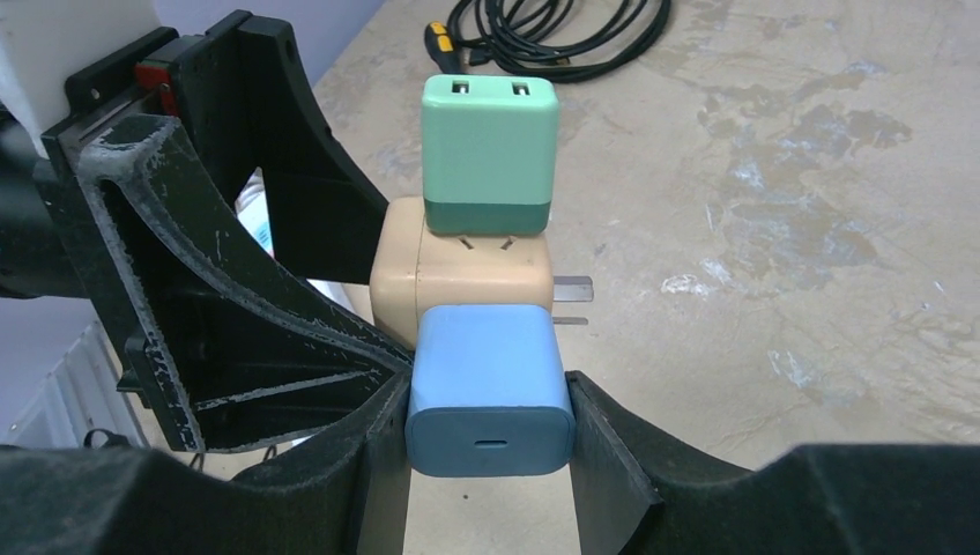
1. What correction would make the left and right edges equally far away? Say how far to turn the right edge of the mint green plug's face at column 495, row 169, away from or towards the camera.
0°
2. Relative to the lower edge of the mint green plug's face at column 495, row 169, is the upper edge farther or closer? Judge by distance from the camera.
Closer
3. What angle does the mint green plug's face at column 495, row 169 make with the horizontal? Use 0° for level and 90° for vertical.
65°
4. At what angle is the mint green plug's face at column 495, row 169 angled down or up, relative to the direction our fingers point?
12° up
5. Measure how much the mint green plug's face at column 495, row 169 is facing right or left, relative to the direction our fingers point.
0°
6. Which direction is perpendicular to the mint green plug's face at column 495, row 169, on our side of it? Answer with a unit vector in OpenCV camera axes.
(-0.01, 0.55, -0.83)
